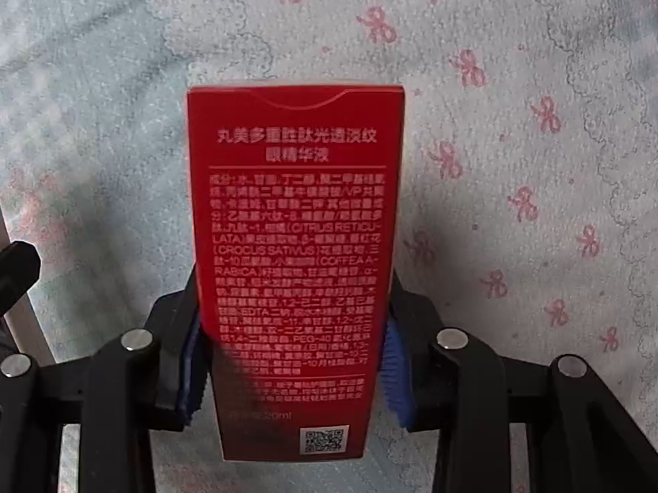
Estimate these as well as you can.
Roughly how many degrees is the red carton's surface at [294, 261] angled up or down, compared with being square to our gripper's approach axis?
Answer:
3° up.
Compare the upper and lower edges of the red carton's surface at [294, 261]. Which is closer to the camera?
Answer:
The upper edge.
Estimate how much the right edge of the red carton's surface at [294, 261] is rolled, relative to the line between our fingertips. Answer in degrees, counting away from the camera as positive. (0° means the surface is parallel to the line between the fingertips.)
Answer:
0
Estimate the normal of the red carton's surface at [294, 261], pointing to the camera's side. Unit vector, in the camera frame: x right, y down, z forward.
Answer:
(0.09, 0.41, -0.91)
